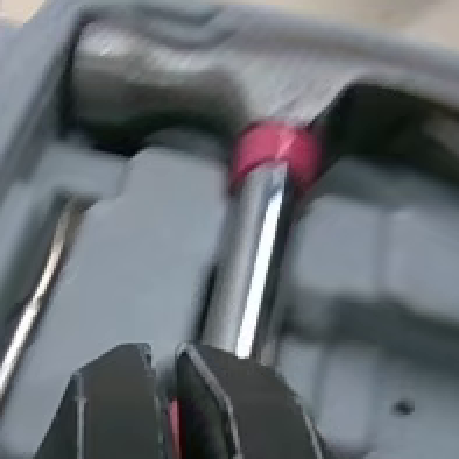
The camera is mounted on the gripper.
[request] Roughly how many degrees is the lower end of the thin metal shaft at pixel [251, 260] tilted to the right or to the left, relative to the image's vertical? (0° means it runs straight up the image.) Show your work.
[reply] Ends: lower [232, 355]; upper [270, 161]
Result: 11 degrees left
